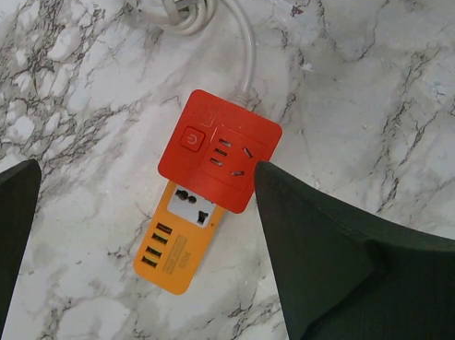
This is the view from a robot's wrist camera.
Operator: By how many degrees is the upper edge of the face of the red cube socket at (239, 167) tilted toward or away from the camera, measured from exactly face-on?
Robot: toward by 7 deg
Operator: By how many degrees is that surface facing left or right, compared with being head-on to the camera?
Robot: left by 2 deg
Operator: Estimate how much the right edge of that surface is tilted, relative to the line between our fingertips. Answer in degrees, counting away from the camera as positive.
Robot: -14
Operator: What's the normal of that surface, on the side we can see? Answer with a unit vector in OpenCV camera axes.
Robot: (-0.07, 0.12, -0.99)
